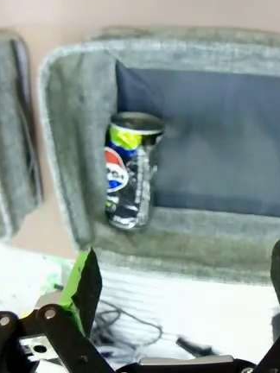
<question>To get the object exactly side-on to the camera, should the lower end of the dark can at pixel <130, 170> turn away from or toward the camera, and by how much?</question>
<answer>Turn it 36 deg toward the camera</answer>
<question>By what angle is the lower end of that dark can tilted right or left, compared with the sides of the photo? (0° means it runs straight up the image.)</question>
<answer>4 deg left</answer>
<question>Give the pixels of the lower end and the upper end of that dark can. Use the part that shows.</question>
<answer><126, 229> and <135, 112></answer>
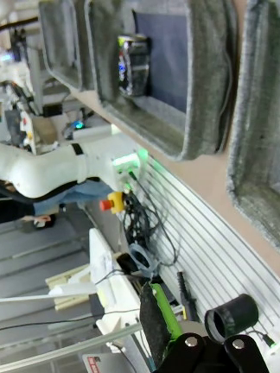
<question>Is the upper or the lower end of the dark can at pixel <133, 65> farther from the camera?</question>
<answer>Lower</answer>
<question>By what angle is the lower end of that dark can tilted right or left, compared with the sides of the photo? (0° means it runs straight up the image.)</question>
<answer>0 deg</answer>
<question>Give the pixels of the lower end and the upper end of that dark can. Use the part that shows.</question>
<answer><133, 96> and <133, 34></answer>
